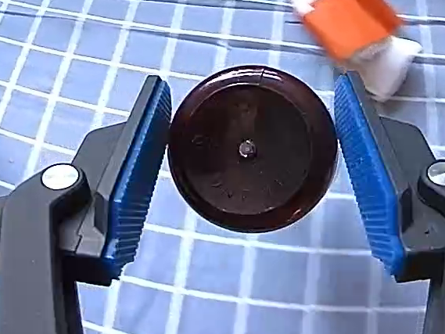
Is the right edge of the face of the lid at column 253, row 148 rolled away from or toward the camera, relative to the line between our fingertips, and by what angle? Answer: 7 degrees toward
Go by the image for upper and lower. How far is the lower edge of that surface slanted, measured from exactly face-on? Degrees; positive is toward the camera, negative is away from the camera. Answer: -7
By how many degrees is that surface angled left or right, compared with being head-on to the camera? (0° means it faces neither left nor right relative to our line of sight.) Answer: 7 degrees left
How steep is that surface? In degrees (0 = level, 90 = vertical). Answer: 28 degrees
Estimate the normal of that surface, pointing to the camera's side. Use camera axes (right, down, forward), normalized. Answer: x=-0.18, y=0.16, z=-0.97
